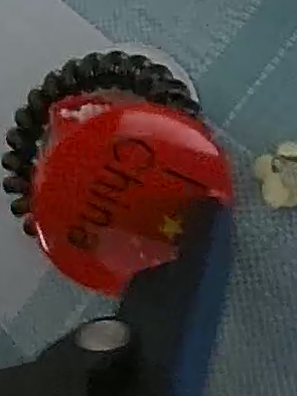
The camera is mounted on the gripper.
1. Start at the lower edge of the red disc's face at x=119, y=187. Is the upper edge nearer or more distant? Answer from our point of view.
nearer
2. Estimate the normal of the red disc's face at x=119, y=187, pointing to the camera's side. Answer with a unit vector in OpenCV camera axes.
(0.02, 0.40, -0.92)
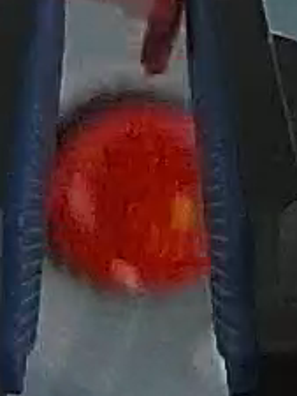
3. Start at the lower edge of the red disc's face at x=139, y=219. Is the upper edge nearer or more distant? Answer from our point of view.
nearer
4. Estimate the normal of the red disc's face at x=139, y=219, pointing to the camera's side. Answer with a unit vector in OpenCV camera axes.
(0.04, 0.19, -0.98)
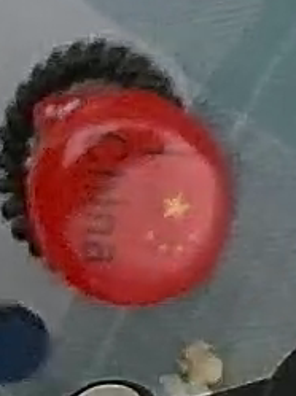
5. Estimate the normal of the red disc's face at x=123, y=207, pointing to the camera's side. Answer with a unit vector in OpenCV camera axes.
(0.13, 0.22, -0.97)
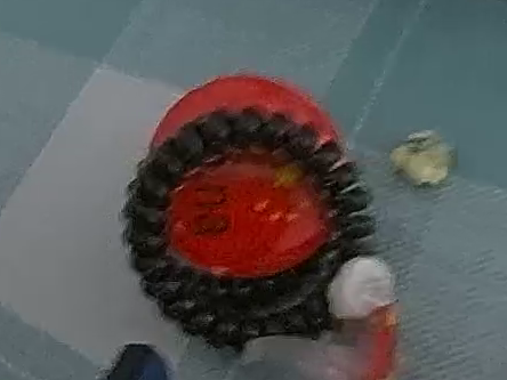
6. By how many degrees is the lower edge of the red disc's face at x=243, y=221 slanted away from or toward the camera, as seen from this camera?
5 deg away
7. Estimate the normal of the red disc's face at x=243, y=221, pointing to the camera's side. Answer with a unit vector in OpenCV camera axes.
(0.06, 0.04, -1.00)
